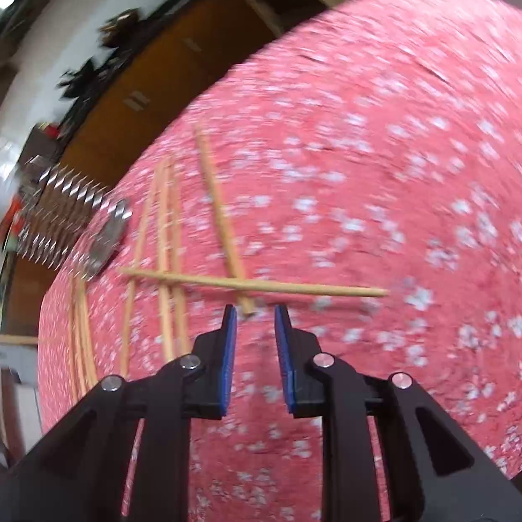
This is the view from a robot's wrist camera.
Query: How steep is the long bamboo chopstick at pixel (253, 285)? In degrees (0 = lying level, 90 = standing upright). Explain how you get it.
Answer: Ends: right (388, 293); left (118, 271)
Axis, left to right (right, down, forward): (0.83, 0.01, -0.56)
Up: (-0.53, -0.31, -0.79)
Result: 0°
